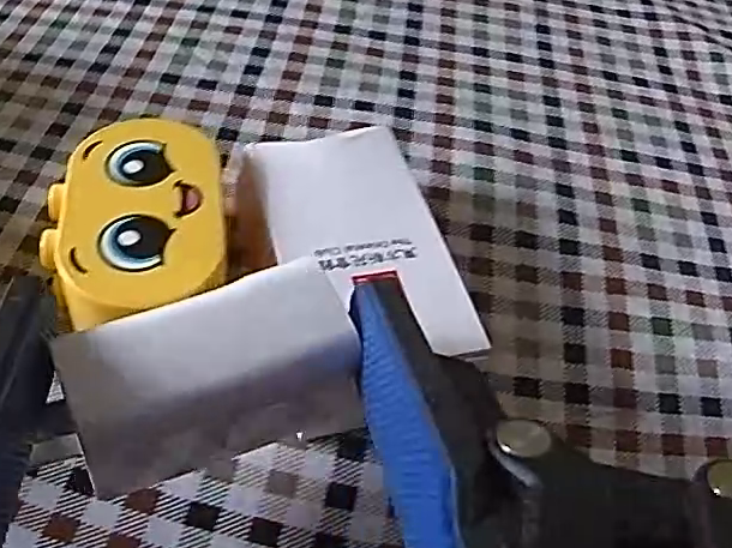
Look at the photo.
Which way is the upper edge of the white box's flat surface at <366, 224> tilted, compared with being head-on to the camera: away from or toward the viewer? away
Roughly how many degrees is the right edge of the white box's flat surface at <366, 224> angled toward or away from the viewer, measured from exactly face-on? 12° away
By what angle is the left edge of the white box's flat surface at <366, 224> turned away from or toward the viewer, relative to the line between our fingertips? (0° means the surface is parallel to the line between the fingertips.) 0°
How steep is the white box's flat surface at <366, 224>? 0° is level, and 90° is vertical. 2°
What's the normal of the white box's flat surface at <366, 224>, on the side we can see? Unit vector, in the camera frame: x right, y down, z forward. x=0.16, y=-0.63, z=-0.76
